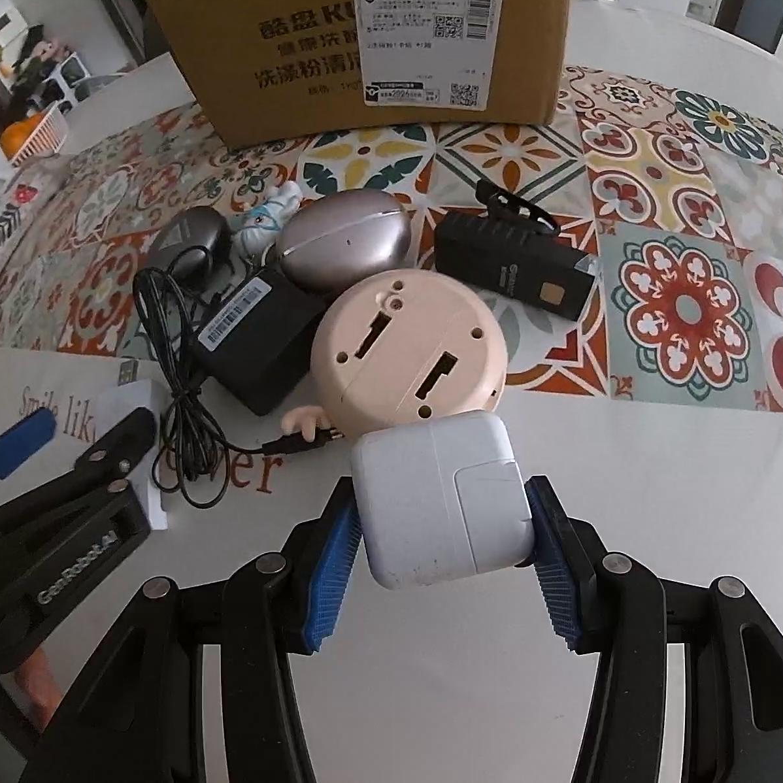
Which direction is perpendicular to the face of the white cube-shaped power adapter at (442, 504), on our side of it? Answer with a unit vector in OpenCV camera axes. (-0.12, -0.38, -0.92)
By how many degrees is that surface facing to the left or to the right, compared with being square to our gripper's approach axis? 0°
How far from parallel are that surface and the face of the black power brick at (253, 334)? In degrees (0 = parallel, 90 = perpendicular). 6°
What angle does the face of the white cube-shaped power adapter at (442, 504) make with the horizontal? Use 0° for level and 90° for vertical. 7°
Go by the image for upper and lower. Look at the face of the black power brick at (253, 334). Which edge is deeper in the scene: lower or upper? Upper
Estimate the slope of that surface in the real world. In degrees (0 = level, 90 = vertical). 10°
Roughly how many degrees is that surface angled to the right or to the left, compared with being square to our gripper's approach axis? Right by 6°
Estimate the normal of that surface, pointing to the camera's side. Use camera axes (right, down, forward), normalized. (-0.03, -0.34, -0.94)
